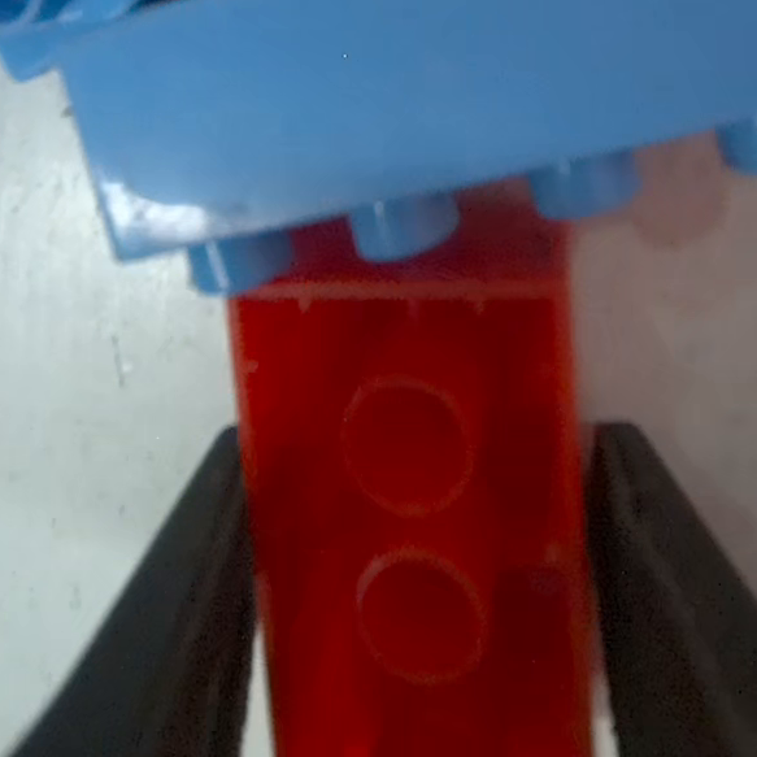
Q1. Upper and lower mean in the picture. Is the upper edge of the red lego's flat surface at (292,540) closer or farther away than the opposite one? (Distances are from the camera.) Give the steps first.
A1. Normal (right, down, forward): (-0.05, 0.43, -0.90)
Result: closer

